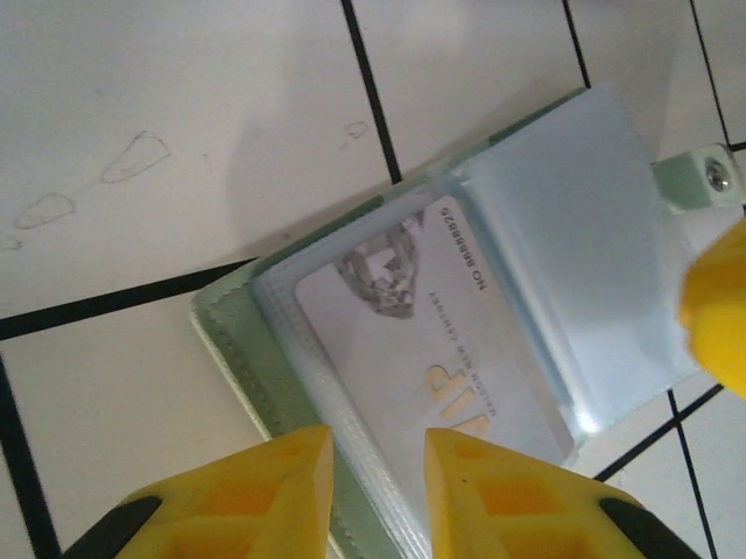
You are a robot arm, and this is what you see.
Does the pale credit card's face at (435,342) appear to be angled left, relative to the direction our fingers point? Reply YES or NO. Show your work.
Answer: Normal (right, down, forward): [0.48, -0.13, -0.87]
Fingers: [0.00, -0.44, 0.90]
Result: NO
